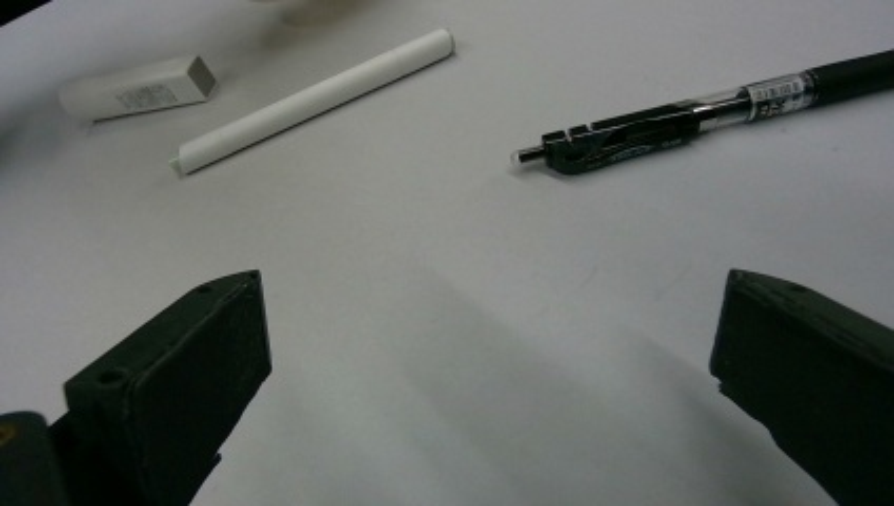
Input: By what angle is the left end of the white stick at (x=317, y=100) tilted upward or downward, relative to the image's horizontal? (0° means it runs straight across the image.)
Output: 24 degrees downward
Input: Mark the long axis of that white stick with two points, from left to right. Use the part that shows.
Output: (x=172, y=165) and (x=454, y=39)
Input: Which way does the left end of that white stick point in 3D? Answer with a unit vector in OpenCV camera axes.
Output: (-0.91, 0.41, -0.01)
